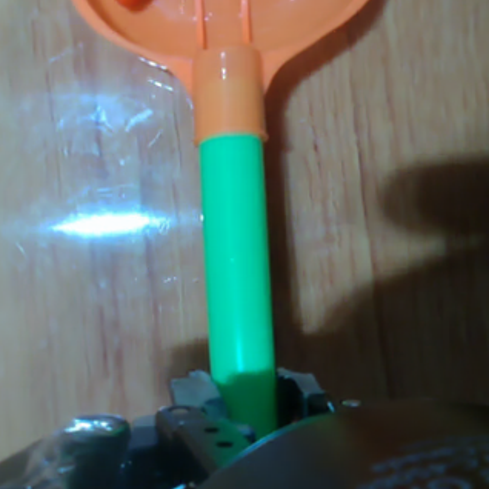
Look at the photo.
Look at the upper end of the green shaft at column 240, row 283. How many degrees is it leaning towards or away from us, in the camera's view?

5 deg away from us.

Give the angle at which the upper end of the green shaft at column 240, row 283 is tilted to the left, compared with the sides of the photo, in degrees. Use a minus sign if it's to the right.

3

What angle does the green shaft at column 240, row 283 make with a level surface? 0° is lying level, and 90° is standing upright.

11 deg.

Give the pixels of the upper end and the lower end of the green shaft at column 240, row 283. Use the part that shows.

column 232, row 135 and column 249, row 436

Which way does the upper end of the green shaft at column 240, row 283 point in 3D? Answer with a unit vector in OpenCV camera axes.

[-0.05, -0.99, 0.13]

